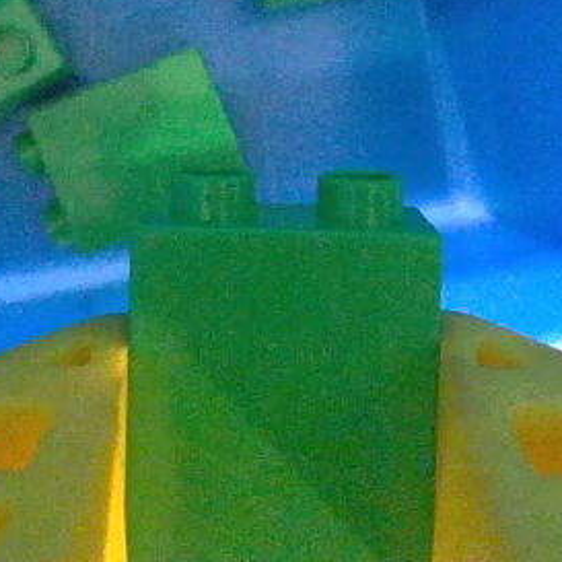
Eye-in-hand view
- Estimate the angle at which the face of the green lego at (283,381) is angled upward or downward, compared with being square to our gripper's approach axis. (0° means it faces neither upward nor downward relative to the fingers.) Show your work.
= Normal (right, down, forward): x=0.00, y=0.26, z=-0.97
Fingers: x=0.01, y=-0.67, z=0.74
Result: 27 degrees up
